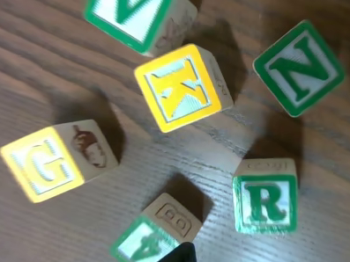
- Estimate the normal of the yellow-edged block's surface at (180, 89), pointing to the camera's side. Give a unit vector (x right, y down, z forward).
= (-0.35, 0.15, -0.92)
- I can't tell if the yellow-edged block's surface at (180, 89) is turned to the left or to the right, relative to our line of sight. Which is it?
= to the left
